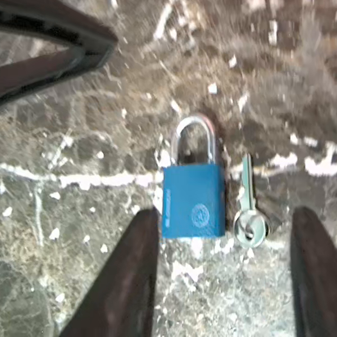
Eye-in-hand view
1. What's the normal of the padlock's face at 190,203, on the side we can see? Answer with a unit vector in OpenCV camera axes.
[-0.54, -0.04, -0.84]
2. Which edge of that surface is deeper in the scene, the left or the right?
the left edge
